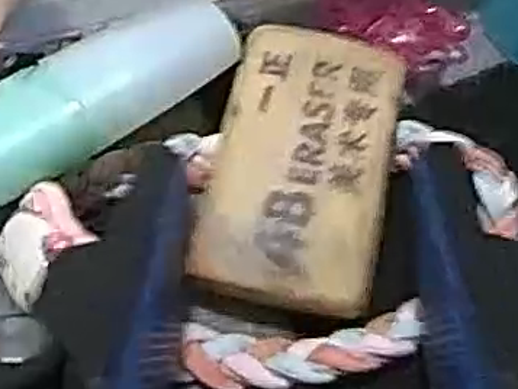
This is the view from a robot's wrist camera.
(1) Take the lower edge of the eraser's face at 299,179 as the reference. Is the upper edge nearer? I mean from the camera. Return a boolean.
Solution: False
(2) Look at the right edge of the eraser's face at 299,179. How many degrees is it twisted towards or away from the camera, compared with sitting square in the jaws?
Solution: Away by 3°.
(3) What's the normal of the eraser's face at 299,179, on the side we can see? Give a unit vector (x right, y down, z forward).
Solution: x=0.03, y=-0.35, z=-0.94
